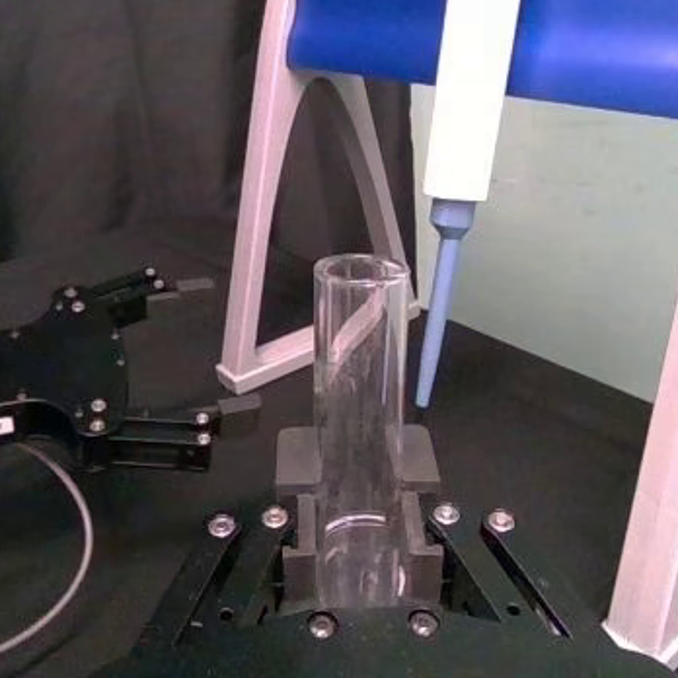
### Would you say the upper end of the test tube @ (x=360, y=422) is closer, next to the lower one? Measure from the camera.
Yes

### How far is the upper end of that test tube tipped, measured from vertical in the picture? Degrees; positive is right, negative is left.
1

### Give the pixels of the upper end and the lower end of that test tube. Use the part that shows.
(x=362, y=255) and (x=358, y=607)

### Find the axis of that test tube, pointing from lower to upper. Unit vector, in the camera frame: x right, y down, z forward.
[0.01, -0.95, -0.32]

